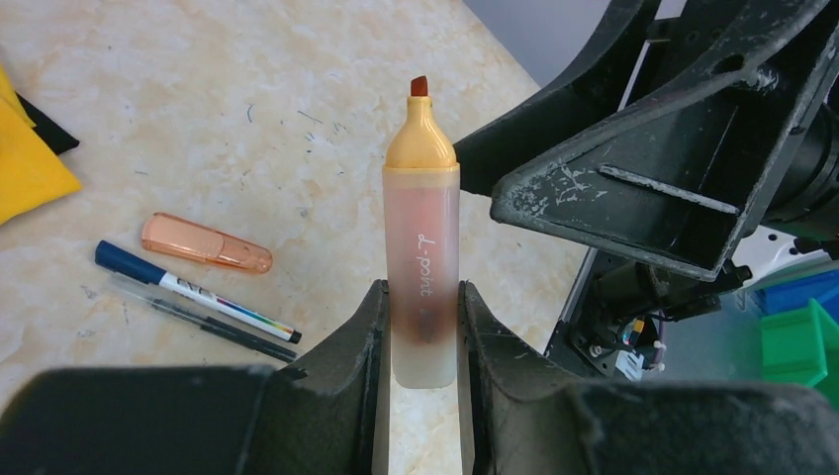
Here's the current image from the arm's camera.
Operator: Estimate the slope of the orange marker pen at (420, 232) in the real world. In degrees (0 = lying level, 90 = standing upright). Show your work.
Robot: Ends: upper (418, 76); lower (423, 387)
Axis, lower to upper (right, down, forward): [-0.02, -0.97, -0.25]
Up: [0.50, -0.39, -0.77]
Result: 34 degrees
